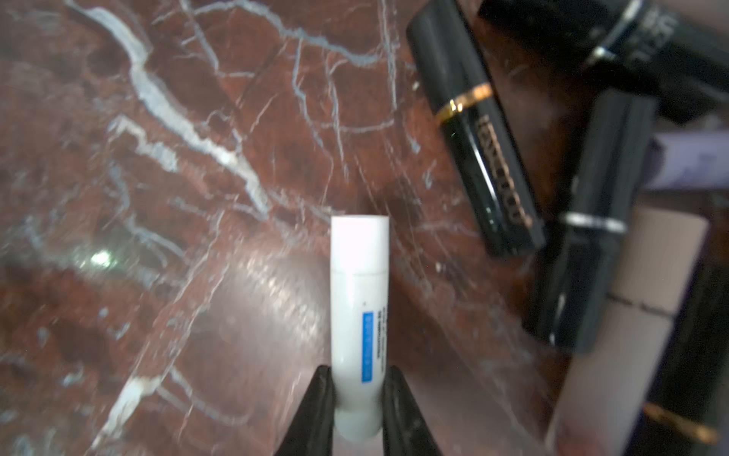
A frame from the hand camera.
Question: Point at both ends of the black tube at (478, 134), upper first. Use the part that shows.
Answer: (428, 2) and (522, 253)

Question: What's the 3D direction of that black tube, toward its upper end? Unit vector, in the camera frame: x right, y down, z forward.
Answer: [-0.38, -0.93, -0.01]

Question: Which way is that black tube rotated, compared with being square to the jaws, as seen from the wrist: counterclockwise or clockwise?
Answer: CCW

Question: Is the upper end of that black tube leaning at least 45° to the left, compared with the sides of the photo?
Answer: No

